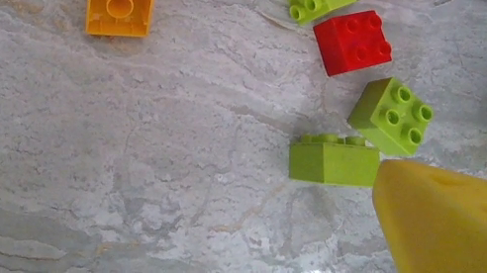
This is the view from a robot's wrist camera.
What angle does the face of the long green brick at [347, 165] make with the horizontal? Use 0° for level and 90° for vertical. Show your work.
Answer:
Normal (right, down, forward): (0.39, -0.02, -0.92)
Up: (0.41, -0.02, -0.91)
Result: 1°
